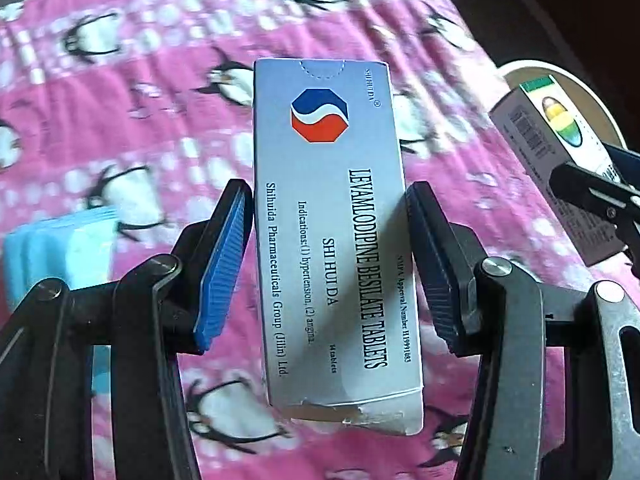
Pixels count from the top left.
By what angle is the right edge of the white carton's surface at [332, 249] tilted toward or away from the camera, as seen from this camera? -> 7° away from the camera.
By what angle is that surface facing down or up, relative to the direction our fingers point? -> 44° up.
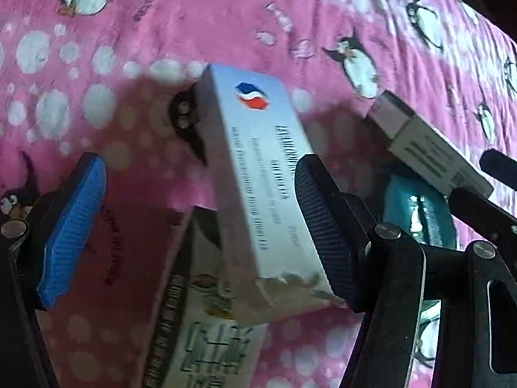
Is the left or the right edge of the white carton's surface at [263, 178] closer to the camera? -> The left edge.
